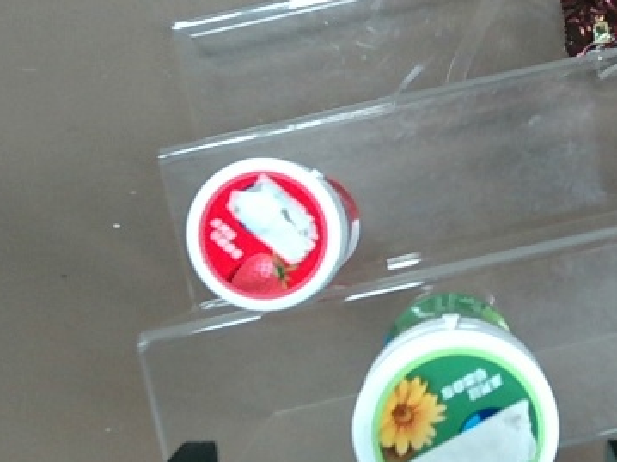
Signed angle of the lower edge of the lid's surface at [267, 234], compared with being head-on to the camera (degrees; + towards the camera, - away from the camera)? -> -3
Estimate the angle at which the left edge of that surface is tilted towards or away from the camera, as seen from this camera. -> away by 13 degrees
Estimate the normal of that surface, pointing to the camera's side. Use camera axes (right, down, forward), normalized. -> [-0.17, 0.04, -0.99]
